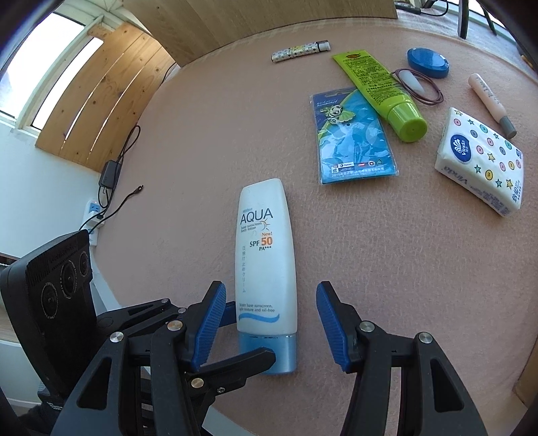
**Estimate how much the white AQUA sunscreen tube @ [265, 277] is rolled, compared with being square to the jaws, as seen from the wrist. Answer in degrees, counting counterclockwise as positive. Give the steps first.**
Ends: upper [262, 179]; lower [270, 374]
Axis, lower to upper (right, down, forward): [-0.04, -0.94, 0.33]
Fingers: [0.00, -0.19, 0.98]
Result: 3

